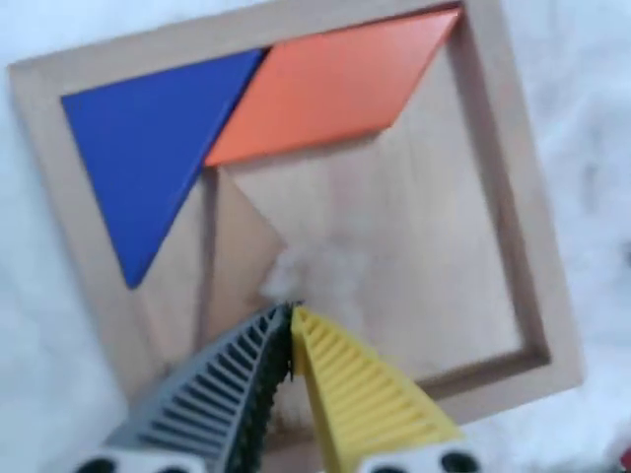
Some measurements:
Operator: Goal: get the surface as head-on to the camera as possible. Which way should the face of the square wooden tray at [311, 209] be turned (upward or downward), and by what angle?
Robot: turn it 9° upward
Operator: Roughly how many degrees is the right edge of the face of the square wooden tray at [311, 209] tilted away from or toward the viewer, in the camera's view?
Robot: 7° away from the viewer
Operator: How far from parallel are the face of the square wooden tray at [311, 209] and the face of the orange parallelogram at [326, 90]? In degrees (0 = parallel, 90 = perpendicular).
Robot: 4°
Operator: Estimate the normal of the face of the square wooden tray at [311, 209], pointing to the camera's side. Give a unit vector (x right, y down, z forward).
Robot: x=0.14, y=0.21, z=-0.97
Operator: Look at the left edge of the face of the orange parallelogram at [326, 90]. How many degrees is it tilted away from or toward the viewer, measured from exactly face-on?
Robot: 7° toward the viewer
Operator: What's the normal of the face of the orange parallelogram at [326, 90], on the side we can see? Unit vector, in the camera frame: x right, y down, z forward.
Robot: x=0.09, y=0.16, z=-0.98
